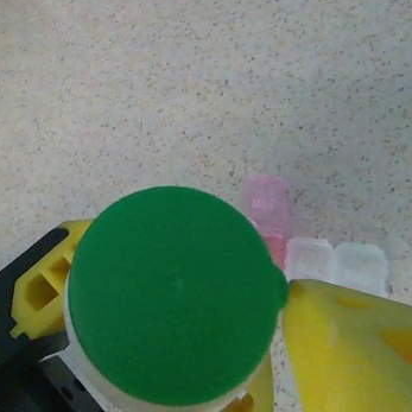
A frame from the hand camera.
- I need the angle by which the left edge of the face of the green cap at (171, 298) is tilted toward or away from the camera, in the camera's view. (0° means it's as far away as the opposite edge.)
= 0 degrees
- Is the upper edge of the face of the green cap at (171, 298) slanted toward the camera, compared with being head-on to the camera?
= No
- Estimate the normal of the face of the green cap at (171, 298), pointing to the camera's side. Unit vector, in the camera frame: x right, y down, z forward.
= x=0.06, y=-0.38, z=-0.92
